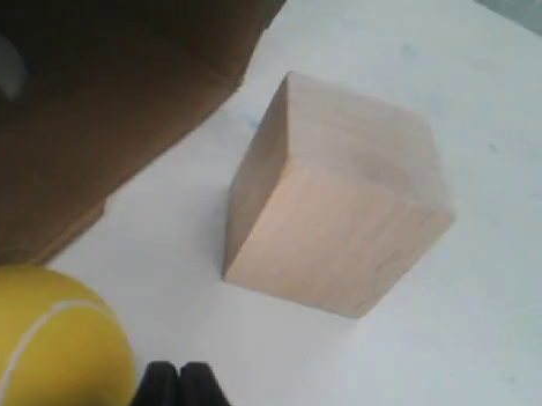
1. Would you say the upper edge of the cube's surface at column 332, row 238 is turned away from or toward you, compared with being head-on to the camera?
Toward me.
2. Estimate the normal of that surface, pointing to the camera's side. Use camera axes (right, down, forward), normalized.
x=0.02, y=0.65, z=-0.76
